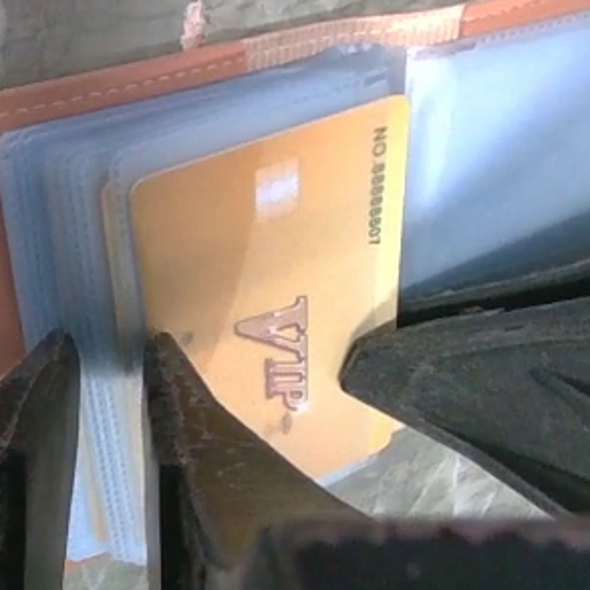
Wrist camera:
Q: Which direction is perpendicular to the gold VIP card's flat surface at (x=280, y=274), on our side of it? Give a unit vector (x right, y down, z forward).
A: [0.51, 0.47, -0.72]
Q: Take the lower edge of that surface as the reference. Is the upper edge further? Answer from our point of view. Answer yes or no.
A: no
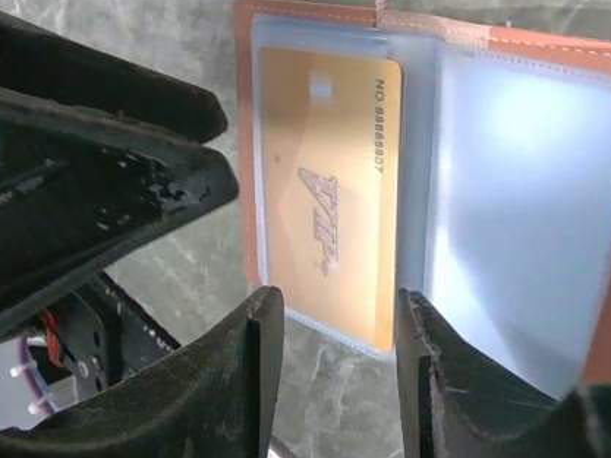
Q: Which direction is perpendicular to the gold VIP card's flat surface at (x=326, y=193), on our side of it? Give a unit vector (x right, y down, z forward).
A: [-0.72, 0.27, -0.64]
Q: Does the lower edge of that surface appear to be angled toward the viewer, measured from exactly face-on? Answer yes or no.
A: no
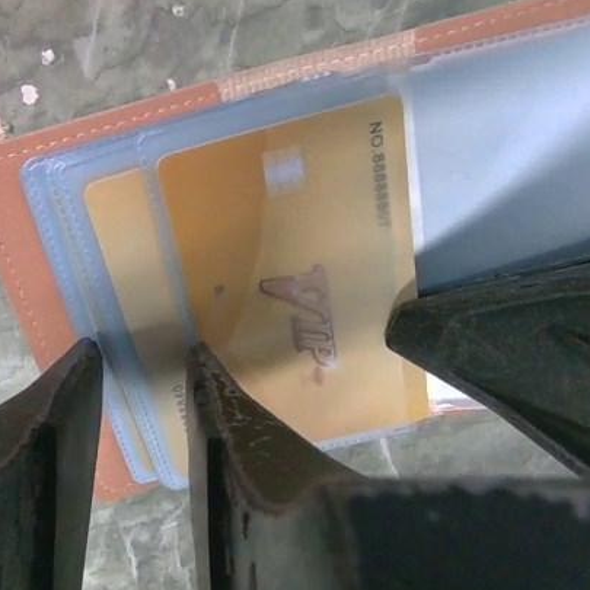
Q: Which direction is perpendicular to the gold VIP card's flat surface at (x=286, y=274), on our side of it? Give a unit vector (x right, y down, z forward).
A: [0.26, 0.40, -0.88]
